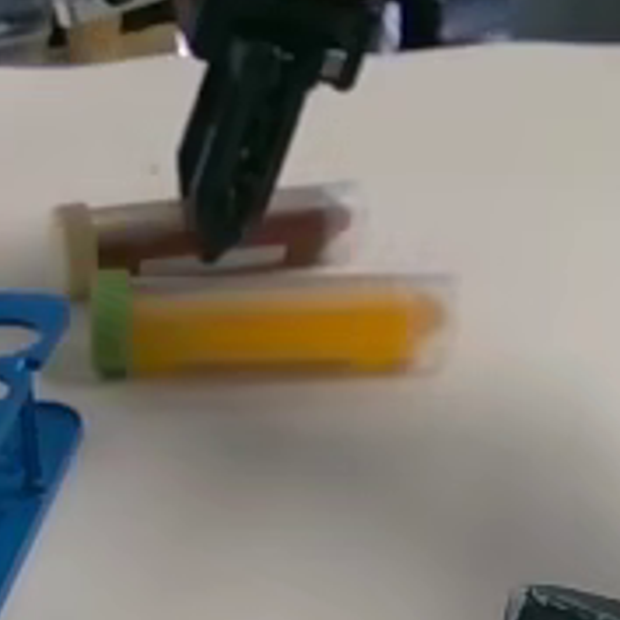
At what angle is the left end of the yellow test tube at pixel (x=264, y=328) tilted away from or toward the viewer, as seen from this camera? Toward by 4 deg
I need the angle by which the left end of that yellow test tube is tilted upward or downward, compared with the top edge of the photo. Down by 2 deg
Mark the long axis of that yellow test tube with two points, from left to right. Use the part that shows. (x=92, y=335) and (x=446, y=321)
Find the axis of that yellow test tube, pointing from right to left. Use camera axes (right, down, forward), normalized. x=-0.99, y=0.02, z=-0.10
